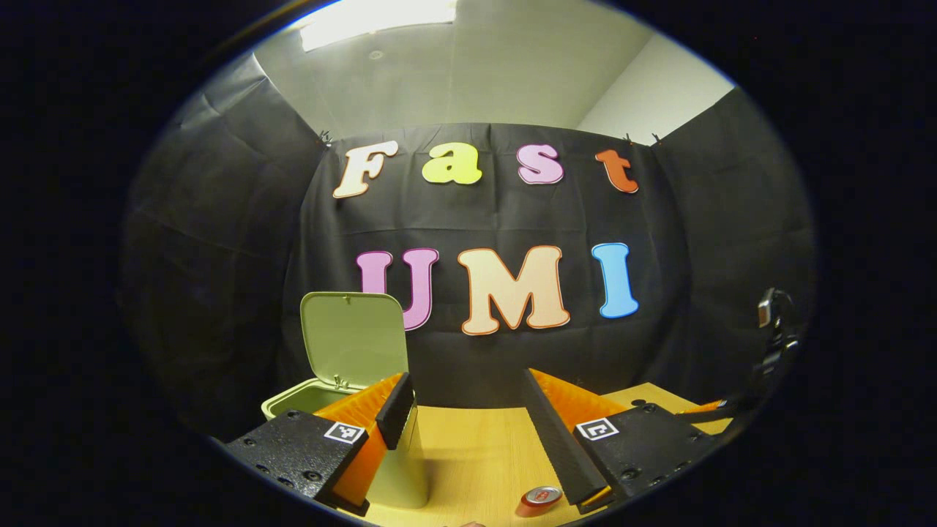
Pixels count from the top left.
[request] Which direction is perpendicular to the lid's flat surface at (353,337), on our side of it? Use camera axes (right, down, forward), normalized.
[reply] (0.10, -0.03, -1.00)
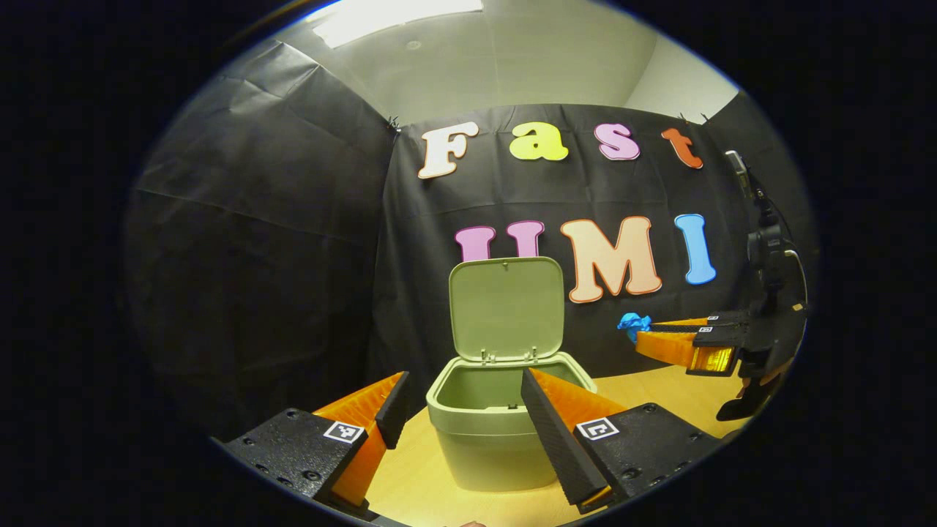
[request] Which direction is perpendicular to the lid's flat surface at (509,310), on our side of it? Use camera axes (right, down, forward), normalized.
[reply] (-0.14, 0.06, -0.99)
